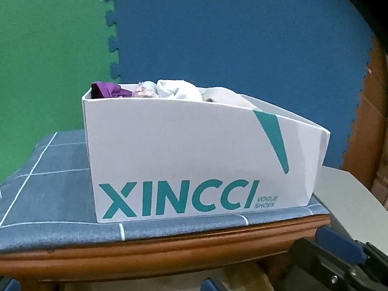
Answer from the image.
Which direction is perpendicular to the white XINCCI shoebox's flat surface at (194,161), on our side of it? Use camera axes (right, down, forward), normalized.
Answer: x=0.35, y=0.36, z=-0.86
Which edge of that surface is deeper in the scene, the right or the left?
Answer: Right
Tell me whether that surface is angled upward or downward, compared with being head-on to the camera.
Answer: Down
